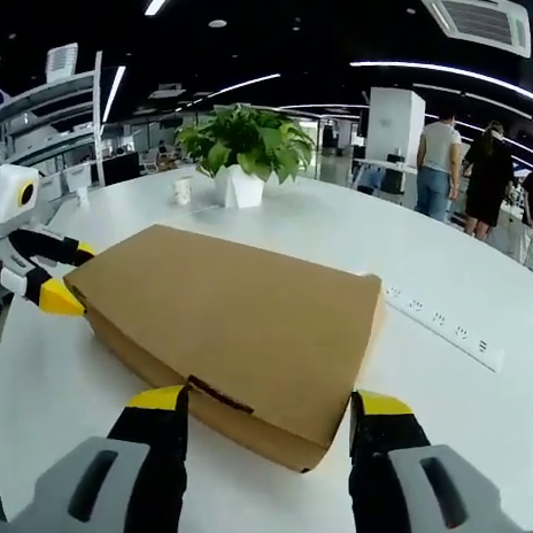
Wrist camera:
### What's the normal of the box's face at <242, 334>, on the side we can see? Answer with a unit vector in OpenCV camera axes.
[-0.02, -0.85, -0.53]

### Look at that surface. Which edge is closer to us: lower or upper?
lower

